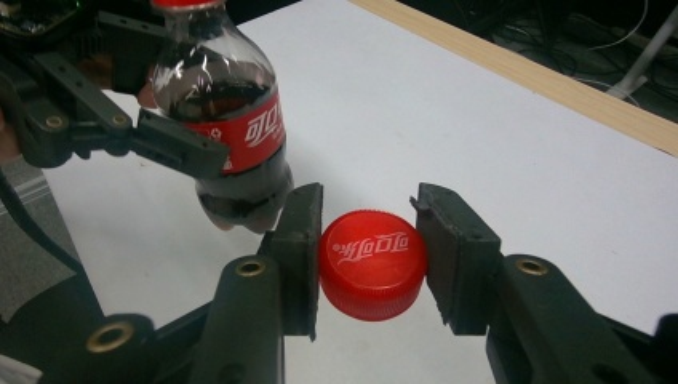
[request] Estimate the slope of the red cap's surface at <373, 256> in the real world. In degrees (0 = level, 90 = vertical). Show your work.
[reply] Normal (right, down, forward): (0.02, -0.71, -0.70)
Up: (-0.02, -0.62, -0.79)
Result: 7°
